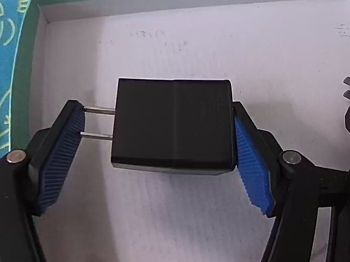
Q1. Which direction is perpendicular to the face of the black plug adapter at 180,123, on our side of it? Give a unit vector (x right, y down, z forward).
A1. (-0.05, -0.25, -0.97)

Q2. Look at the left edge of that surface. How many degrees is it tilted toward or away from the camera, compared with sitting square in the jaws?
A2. 9 deg away.

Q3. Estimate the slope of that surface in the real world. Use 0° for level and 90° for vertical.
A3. 12 deg.

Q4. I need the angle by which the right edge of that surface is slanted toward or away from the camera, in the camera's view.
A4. 2 deg toward.

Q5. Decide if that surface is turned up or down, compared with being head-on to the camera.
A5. Up.

